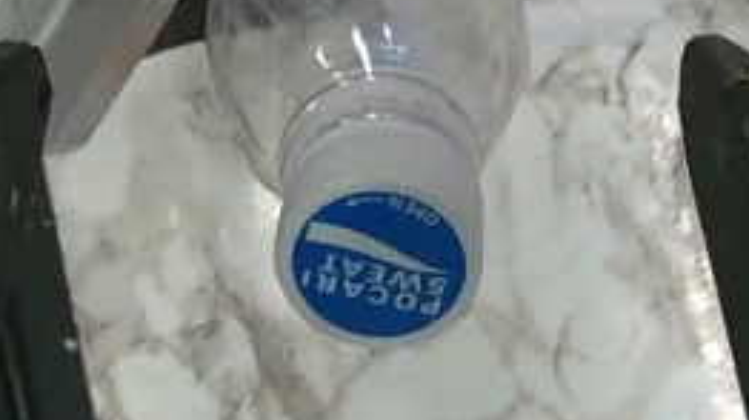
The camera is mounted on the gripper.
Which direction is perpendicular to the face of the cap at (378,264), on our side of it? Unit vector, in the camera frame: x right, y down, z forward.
(-0.04, 0.54, -0.84)
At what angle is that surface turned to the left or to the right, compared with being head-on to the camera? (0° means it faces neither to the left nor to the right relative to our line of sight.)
Left by 3°
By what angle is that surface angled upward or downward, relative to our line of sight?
Down by 36°
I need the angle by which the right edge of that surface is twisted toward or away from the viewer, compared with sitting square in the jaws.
Toward by 1°
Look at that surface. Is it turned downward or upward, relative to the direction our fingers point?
Up
